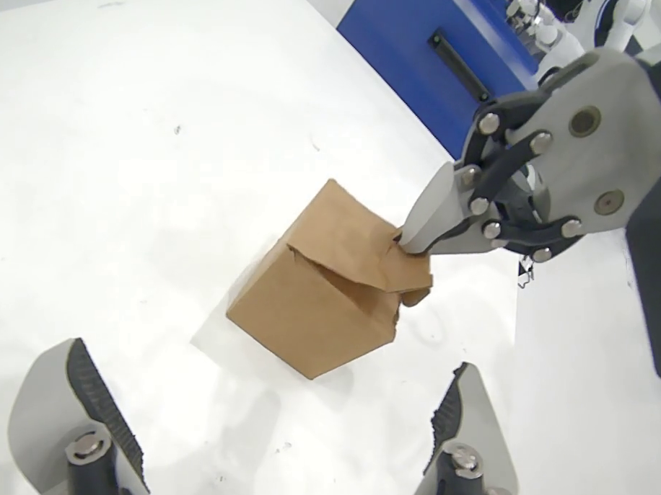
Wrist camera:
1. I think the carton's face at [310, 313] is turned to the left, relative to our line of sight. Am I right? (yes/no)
yes
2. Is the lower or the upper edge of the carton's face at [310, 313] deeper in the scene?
the lower edge
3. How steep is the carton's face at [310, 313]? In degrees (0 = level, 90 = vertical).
88°
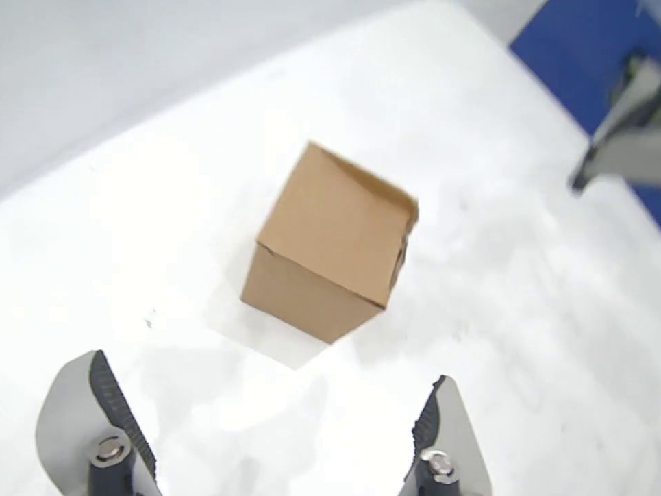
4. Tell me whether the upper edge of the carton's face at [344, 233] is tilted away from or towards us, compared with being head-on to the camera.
away from us
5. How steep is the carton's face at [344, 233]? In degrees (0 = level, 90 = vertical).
3°
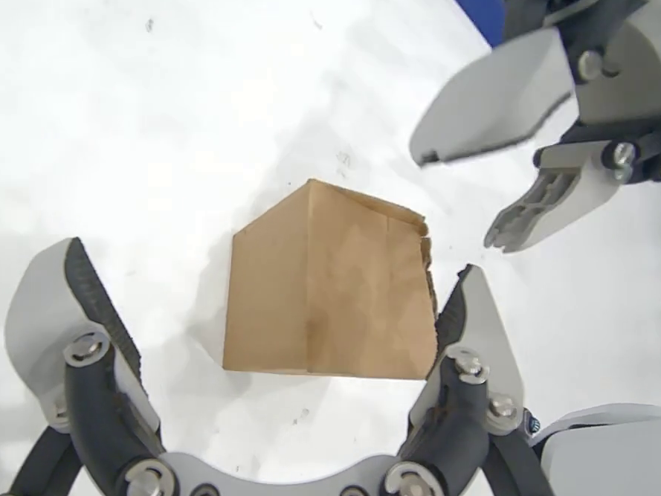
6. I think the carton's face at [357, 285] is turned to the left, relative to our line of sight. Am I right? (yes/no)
no
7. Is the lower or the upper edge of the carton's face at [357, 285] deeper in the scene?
the upper edge
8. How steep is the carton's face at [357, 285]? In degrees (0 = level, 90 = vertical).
2°
